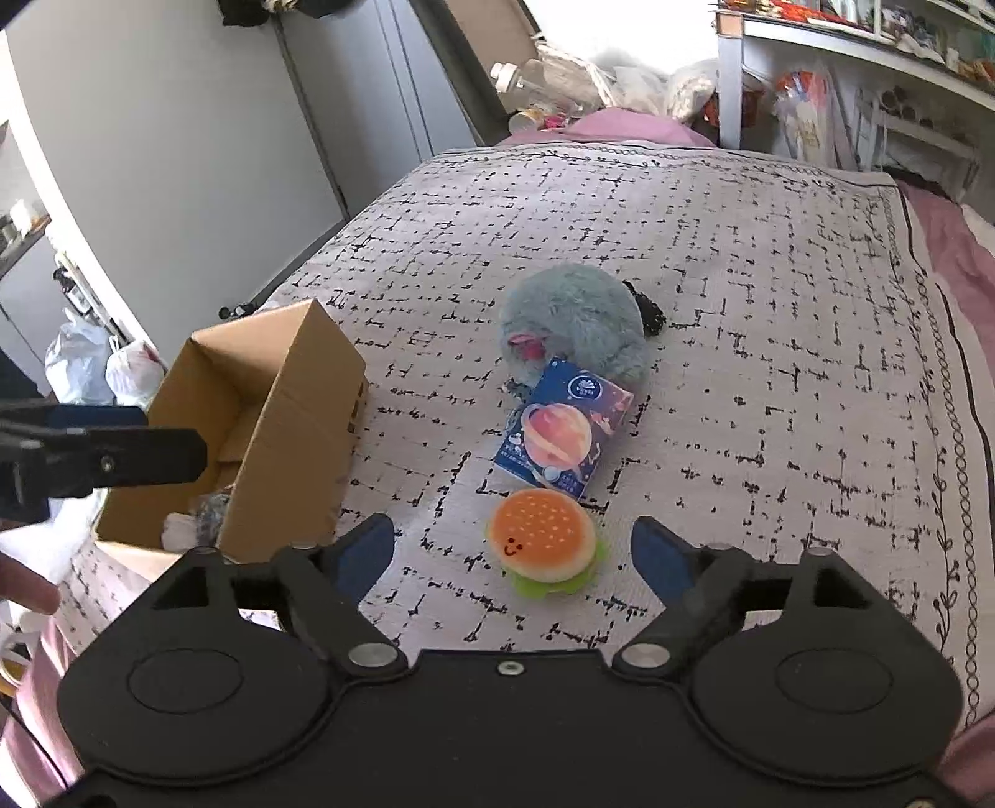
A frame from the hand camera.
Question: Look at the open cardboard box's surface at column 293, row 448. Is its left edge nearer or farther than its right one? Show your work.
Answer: Normal (right, down, forward): [0.96, -0.13, -0.25]
Result: nearer

